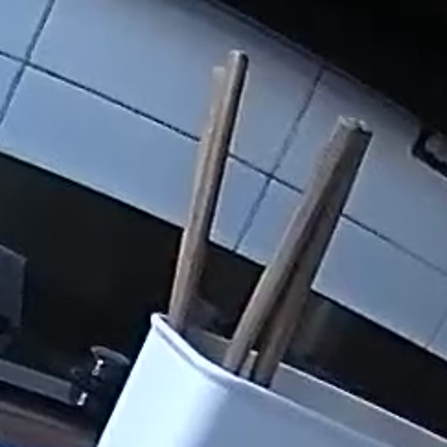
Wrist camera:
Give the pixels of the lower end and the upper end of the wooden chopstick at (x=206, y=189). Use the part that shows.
(x=174, y=330) and (x=235, y=49)

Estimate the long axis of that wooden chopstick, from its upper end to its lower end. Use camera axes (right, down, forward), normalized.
(-0.24, 0.96, -0.12)

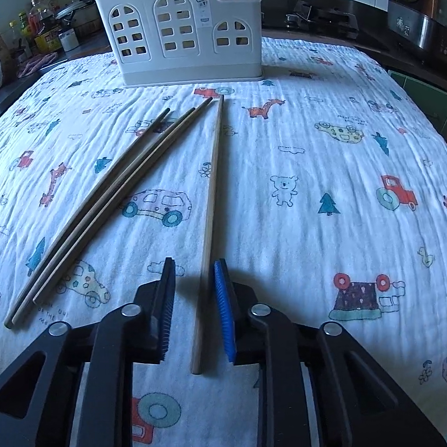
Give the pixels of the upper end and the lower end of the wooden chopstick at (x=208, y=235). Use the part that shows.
(x=219, y=95) and (x=194, y=374)

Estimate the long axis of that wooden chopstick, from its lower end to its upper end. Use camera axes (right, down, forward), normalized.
(0.04, -0.86, 0.51)

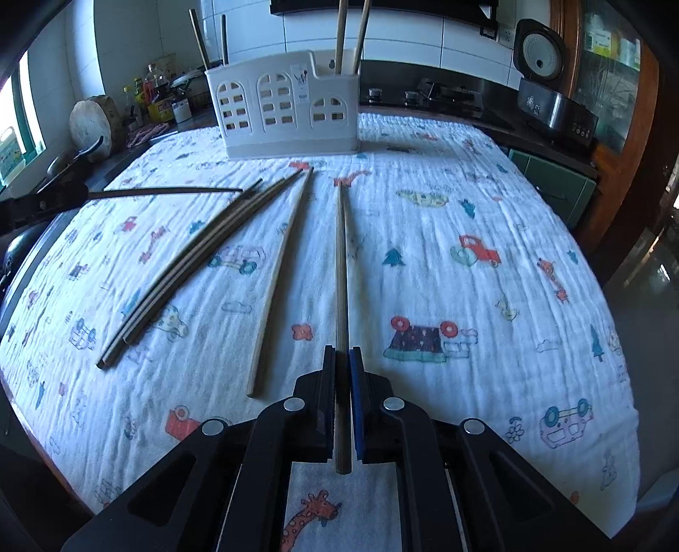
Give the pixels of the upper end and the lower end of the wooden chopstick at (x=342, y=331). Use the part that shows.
(x=339, y=186) and (x=344, y=474)

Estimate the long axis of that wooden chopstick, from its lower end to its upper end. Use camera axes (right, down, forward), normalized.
(-0.01, -0.73, 0.69)

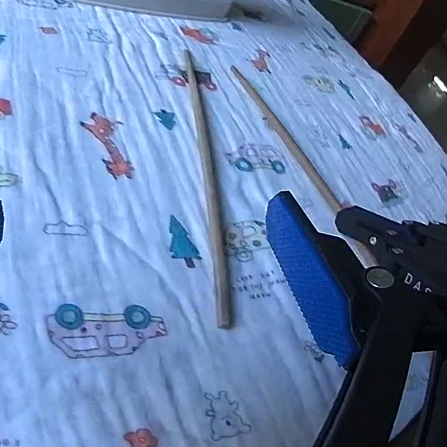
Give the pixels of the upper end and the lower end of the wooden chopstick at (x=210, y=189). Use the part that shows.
(x=188, y=49) and (x=227, y=328)

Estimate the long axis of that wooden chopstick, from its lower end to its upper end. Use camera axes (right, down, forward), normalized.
(-0.13, -0.86, 0.50)

